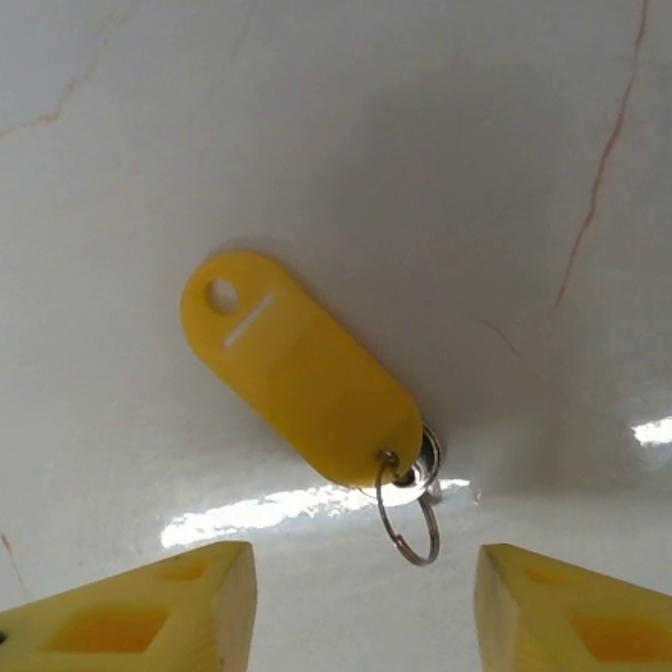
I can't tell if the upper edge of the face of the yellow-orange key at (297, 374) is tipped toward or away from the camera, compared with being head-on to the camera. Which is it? Toward the camera.
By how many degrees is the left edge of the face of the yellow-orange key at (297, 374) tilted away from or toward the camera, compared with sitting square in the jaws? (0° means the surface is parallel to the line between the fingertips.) 7° away from the camera.
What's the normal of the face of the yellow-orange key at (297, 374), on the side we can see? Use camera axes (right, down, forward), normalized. x=-0.16, y=0.20, z=-0.97
